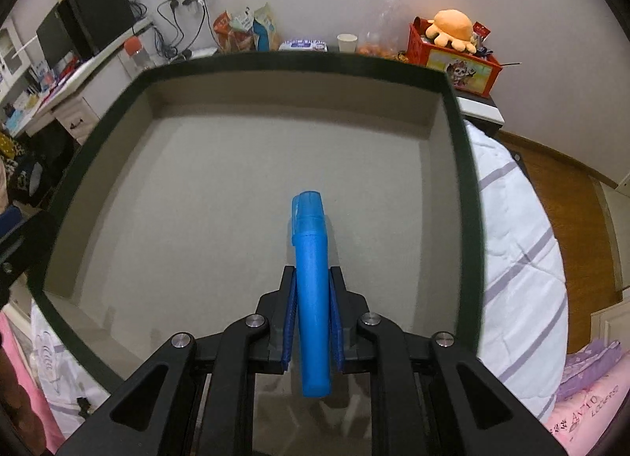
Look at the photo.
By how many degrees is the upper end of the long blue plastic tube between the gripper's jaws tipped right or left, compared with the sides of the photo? Left by 3°
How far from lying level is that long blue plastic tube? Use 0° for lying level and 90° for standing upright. 1°
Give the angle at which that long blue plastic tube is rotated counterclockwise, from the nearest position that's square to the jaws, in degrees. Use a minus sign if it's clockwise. 3
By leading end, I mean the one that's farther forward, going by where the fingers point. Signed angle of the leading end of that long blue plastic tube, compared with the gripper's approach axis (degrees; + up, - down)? 50
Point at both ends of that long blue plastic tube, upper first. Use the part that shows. <307, 191> and <317, 397>
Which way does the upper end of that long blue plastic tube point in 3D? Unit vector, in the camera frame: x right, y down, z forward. (-0.05, -0.93, 0.38)
